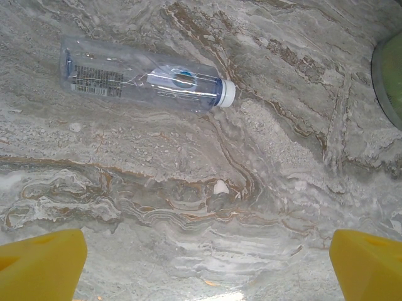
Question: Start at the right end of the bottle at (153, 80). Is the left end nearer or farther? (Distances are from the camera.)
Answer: Nearer

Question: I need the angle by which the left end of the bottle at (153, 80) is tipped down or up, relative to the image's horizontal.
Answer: 12° up

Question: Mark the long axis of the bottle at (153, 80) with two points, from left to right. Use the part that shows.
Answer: (59, 61) and (234, 97)

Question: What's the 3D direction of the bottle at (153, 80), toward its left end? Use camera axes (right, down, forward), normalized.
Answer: (-0.90, -0.08, -0.44)

